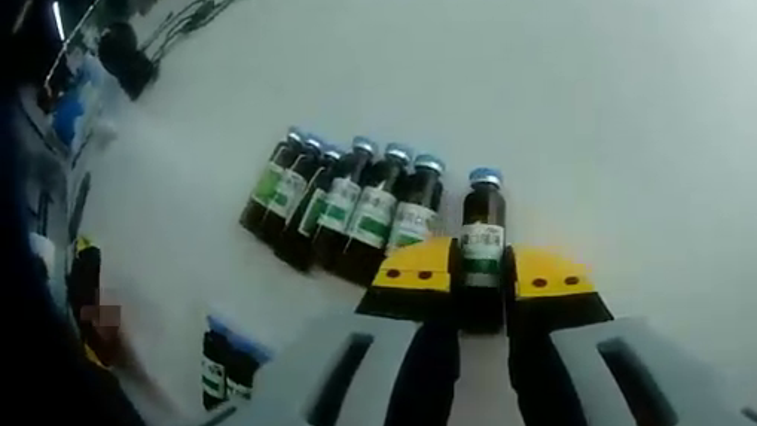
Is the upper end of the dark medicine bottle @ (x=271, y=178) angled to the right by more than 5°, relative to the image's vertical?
yes

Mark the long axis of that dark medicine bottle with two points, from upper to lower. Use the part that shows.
(x=300, y=130) and (x=245, y=228)

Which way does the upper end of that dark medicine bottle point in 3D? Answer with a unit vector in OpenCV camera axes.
[0.43, -0.89, 0.14]

